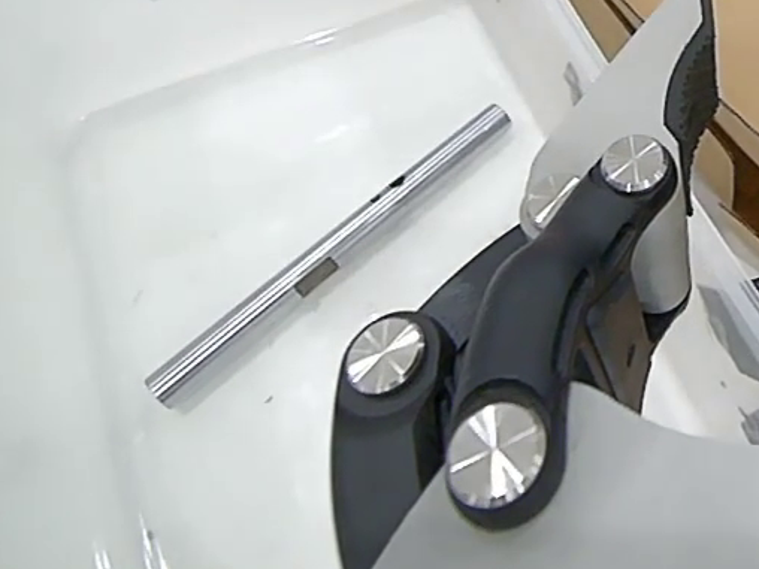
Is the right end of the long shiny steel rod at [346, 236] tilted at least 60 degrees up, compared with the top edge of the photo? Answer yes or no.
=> No
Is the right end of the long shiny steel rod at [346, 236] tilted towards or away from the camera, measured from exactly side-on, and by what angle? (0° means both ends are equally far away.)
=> 3 degrees towards
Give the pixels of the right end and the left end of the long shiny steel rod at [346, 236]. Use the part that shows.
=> [504, 111] and [151, 393]
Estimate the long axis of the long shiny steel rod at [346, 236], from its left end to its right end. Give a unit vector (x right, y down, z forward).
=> x=0.75, y=-0.66, z=-0.06
